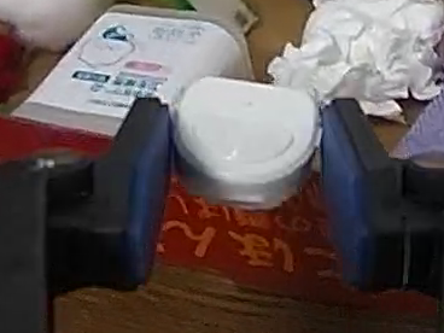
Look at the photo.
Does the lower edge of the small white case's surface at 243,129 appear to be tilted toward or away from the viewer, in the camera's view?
Toward.

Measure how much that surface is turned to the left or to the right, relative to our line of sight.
0°.

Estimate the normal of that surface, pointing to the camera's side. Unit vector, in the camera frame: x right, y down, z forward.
(-0.01, -0.66, -0.75)

